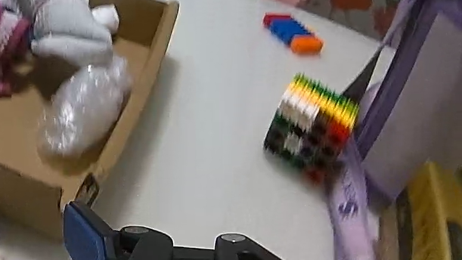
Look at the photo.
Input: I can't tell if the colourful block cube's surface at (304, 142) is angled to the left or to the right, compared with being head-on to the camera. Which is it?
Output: To the left.
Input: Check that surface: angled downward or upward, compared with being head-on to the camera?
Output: Downward.
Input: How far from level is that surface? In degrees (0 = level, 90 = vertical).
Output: 77 degrees.
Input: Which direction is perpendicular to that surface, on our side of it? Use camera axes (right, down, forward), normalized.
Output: [-0.48, 0.57, -0.67]
